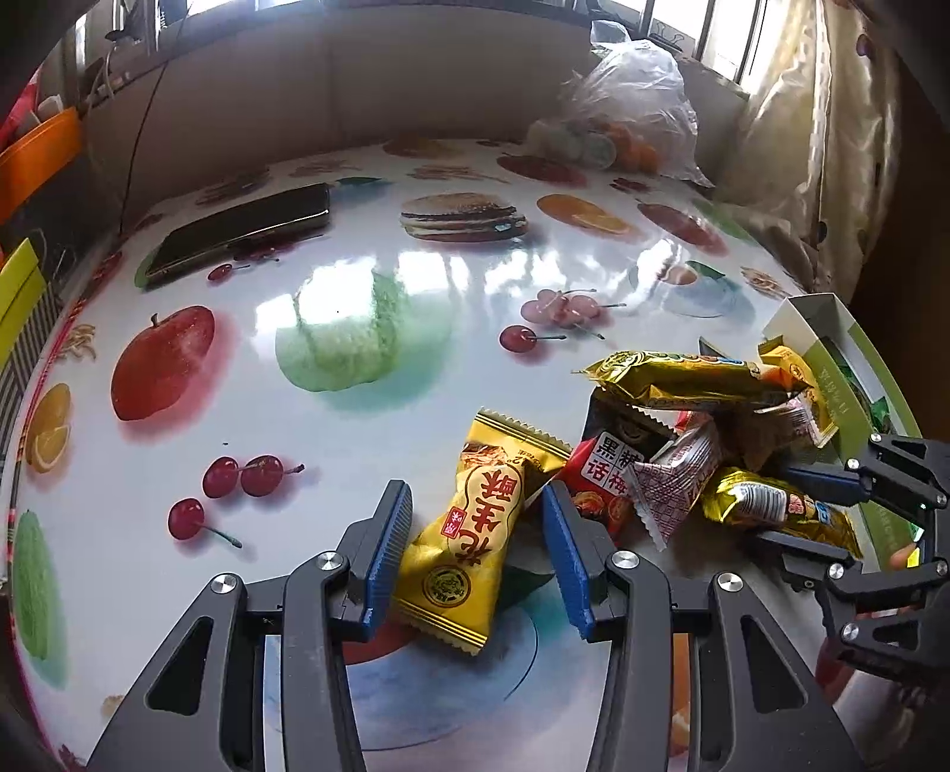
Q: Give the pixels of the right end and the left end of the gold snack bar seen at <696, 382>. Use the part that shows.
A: <807, 389> and <581, 376>
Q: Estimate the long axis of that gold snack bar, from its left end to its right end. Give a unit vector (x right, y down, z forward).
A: (1.00, 0.02, 0.02)
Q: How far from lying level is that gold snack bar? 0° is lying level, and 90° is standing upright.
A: 3 degrees
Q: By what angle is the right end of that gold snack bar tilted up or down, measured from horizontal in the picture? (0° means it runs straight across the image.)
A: down by 3 degrees
